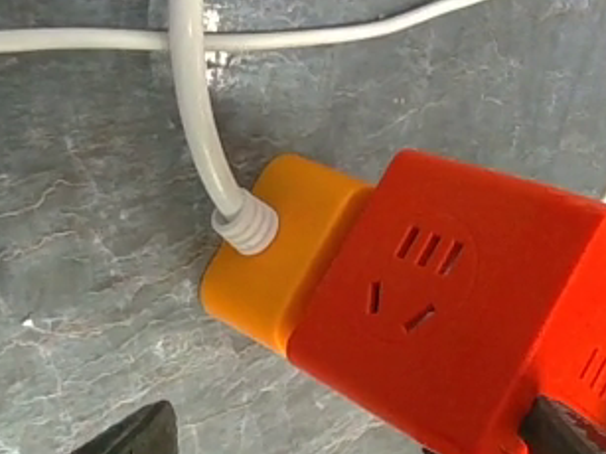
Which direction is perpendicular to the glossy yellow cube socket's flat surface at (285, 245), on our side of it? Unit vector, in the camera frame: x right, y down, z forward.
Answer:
x=-0.56, y=-0.41, z=-0.72
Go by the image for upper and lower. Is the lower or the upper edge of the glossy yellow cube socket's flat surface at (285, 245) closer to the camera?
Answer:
Lower.
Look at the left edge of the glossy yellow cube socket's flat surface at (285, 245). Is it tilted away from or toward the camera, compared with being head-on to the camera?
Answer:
Away.
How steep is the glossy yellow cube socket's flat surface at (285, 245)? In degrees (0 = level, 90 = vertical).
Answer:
88°.
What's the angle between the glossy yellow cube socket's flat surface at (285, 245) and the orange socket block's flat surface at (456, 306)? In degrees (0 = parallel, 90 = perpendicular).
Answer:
3°.
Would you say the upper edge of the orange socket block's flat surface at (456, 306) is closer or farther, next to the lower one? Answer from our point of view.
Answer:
Farther.
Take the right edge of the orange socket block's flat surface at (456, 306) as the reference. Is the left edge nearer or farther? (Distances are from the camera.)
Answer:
Farther.
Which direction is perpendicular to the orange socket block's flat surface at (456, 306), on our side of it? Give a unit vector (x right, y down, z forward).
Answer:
x=-0.59, y=-0.43, z=-0.69
